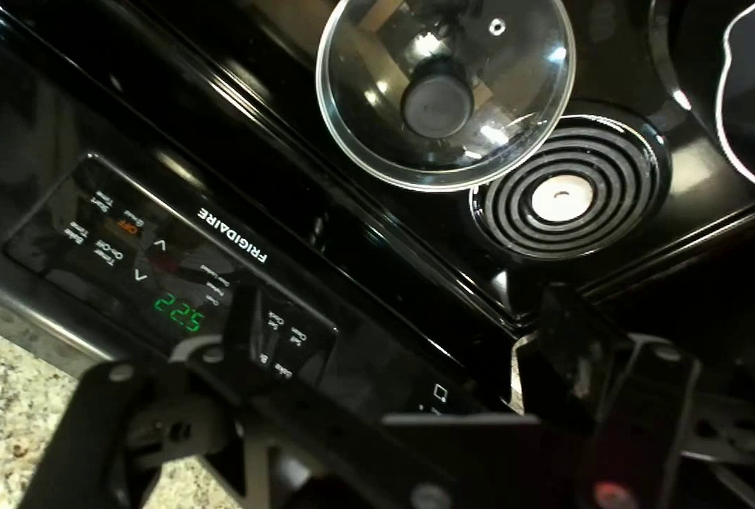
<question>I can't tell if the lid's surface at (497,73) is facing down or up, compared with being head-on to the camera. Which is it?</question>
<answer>down</answer>
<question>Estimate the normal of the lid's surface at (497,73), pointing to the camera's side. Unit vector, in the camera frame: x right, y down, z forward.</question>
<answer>x=-0.10, y=0.62, z=-0.78</answer>
